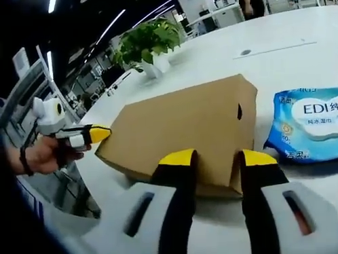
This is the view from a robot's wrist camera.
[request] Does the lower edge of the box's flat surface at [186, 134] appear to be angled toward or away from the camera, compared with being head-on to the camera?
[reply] toward
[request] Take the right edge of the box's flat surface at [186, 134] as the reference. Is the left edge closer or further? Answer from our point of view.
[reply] further
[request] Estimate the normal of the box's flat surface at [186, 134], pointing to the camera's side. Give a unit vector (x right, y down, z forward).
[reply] x=-0.60, y=-0.56, z=-0.57
